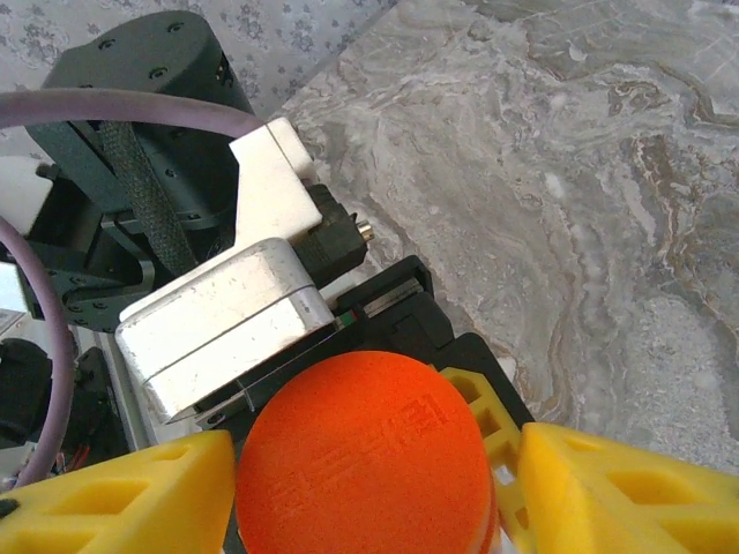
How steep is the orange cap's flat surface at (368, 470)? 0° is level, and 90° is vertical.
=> 13 deg
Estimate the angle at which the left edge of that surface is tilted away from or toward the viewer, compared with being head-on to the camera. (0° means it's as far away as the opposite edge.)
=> Away from the viewer by 11 deg
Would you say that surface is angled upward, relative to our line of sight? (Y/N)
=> Y
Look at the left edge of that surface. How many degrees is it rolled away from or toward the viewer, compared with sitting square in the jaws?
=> Away from the viewer by 10 deg
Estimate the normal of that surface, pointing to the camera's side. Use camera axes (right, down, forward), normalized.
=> x=-0.19, y=-0.57, z=-0.80
